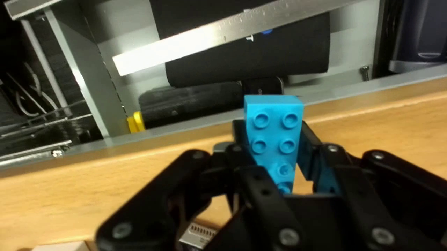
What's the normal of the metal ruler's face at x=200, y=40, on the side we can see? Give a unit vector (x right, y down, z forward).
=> (-0.18, 0.37, -0.91)
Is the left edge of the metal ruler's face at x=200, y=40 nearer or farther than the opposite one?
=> farther
